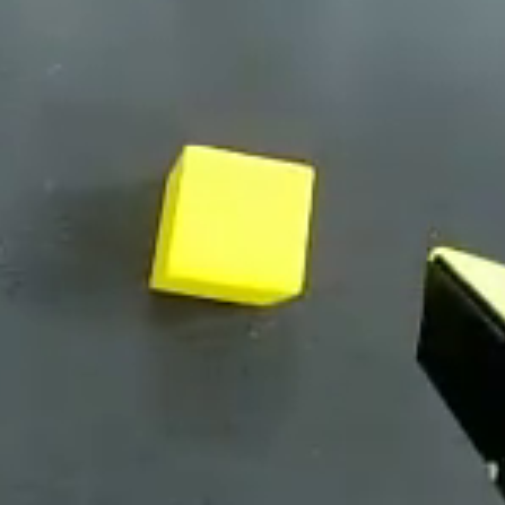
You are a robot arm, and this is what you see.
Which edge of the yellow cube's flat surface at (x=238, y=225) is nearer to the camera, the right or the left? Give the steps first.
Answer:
Normal (right, down, forward): x=0.24, y=-0.07, z=-0.97
Result: the left edge
